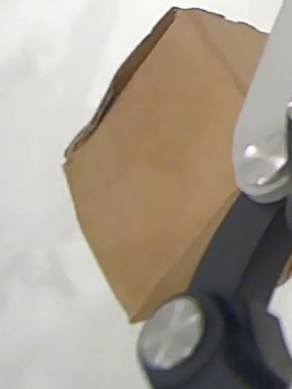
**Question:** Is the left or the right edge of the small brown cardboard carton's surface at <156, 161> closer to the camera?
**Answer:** The right edge.

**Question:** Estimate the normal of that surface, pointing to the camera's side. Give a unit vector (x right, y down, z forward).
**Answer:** x=-0.75, y=-0.05, z=-0.66

